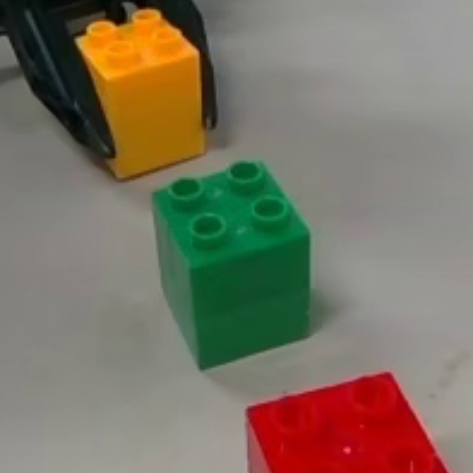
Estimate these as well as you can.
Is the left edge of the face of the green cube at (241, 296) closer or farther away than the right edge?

Closer

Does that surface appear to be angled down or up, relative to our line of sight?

Down

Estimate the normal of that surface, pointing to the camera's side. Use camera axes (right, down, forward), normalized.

(0.35, 0.61, -0.71)

